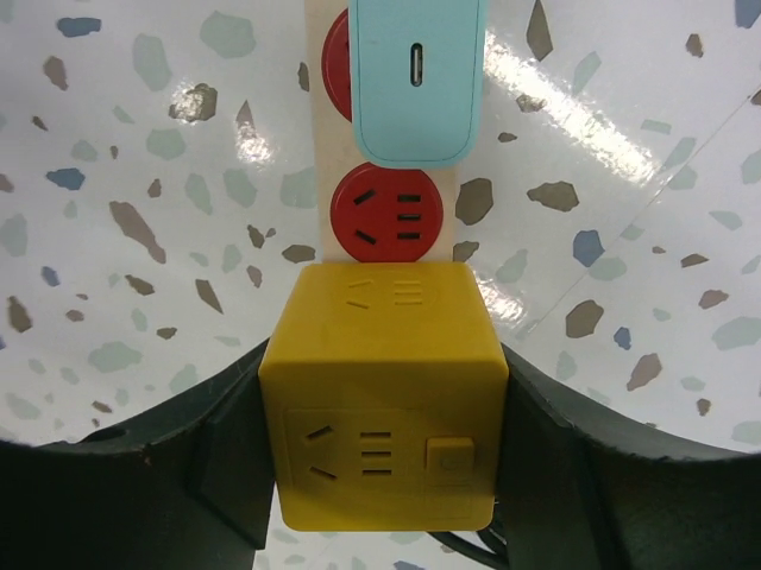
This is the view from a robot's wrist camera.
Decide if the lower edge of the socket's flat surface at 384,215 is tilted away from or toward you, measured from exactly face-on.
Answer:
away from me
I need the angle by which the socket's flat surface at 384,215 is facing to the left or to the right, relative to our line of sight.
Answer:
to the left by 1 deg
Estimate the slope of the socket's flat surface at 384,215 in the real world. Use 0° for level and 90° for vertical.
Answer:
4 deg
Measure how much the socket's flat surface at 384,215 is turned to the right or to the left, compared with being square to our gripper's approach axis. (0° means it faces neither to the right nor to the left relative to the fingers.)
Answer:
0 deg
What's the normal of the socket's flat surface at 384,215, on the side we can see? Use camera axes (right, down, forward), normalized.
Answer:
[-0.02, 0.39, -0.92]
